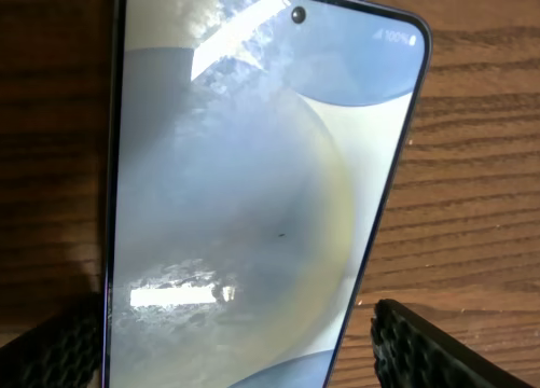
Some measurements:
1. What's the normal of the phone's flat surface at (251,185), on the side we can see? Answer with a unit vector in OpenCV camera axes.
x=0.33, y=0.34, z=-0.88
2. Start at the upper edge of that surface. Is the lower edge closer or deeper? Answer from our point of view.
deeper
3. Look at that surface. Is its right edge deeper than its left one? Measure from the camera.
yes
